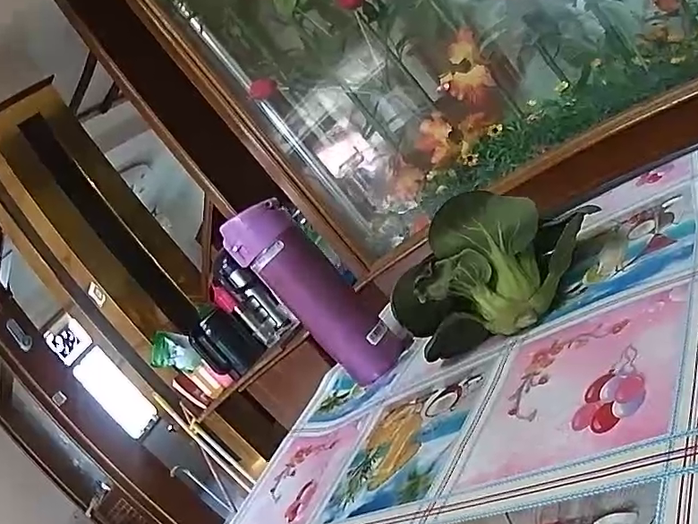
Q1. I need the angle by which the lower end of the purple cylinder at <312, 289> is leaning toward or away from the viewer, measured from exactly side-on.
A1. Away by 2°

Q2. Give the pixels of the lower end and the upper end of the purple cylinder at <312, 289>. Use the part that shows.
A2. <386, 372> and <240, 206>

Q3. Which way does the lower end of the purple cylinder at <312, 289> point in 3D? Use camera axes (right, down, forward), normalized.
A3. [0.65, 0.76, 0.05]

